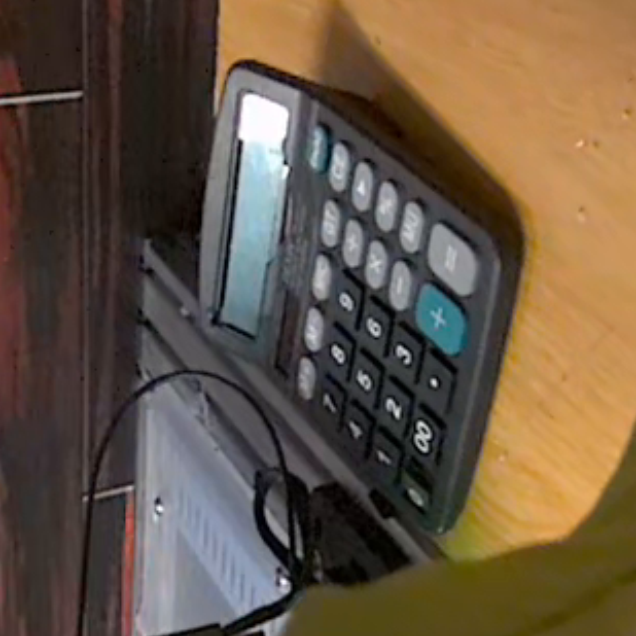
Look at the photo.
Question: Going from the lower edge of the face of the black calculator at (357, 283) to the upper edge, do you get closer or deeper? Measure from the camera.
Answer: Closer.

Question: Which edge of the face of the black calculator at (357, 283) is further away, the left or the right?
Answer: The left edge.

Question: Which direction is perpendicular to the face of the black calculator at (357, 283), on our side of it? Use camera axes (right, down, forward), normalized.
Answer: (-0.80, 0.23, -0.55)

